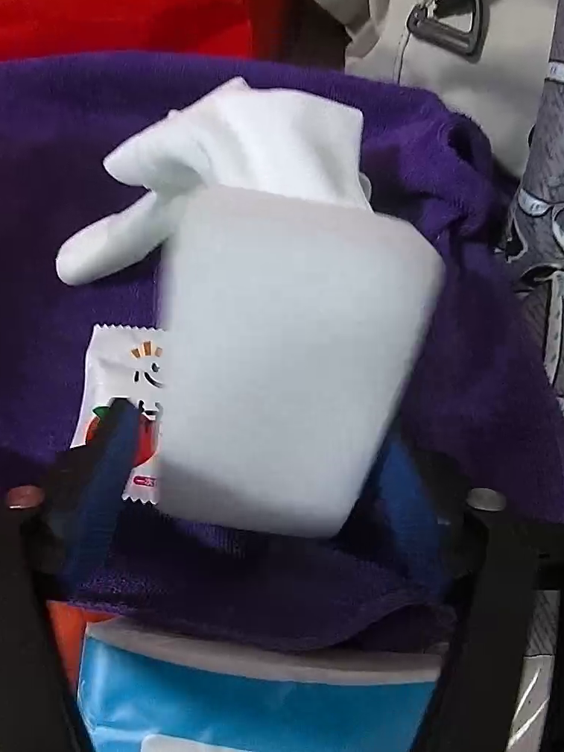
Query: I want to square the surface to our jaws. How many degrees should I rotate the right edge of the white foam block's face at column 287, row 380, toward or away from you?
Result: Turn it away from me by 5°.
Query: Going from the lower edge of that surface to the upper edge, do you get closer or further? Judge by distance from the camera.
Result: Closer.
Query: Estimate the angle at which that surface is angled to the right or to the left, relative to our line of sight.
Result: Left by 1°.
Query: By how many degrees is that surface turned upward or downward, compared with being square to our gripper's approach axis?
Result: Down by 1°.
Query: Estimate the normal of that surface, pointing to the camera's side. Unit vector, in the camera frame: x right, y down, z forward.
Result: x=-0.03, y=0.44, z=-0.90
